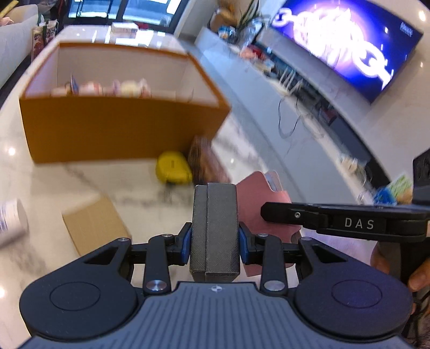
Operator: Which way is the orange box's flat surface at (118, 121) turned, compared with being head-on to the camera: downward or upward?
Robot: downward
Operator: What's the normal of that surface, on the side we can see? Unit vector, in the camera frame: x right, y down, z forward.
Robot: [0.37, 0.79, -0.49]
